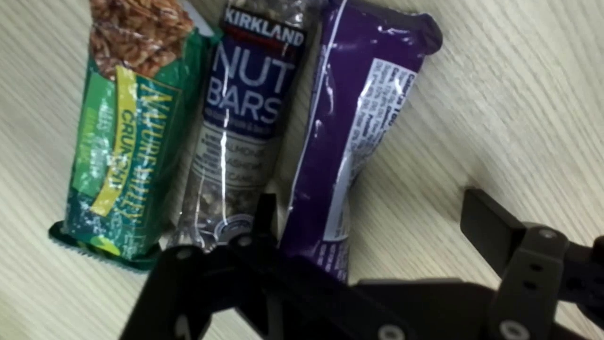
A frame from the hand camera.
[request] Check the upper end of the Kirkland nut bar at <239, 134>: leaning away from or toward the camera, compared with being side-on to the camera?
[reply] Toward the camera
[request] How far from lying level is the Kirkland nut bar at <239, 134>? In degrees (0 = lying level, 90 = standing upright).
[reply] 1 degree
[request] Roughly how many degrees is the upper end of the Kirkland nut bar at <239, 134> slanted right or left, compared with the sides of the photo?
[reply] 14 degrees right
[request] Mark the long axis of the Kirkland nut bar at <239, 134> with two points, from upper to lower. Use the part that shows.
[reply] <269, 12> and <211, 252>
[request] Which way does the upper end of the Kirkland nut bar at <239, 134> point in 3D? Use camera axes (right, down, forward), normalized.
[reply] [0.29, -0.90, -0.33]
